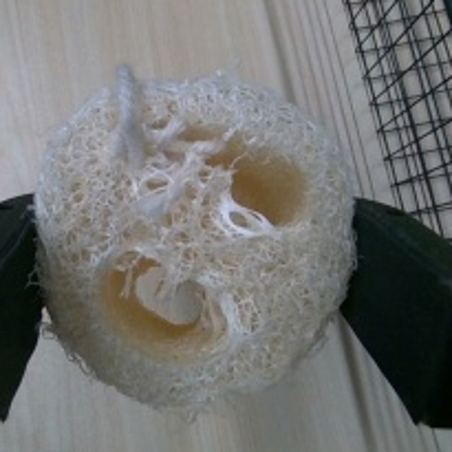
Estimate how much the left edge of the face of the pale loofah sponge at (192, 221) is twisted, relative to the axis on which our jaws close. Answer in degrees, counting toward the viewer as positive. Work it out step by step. Normal (right, down, forward): [0.16, 0.08, -0.98]
Line between the fingertips: [0.98, 0.00, 0.17]
Result: 0
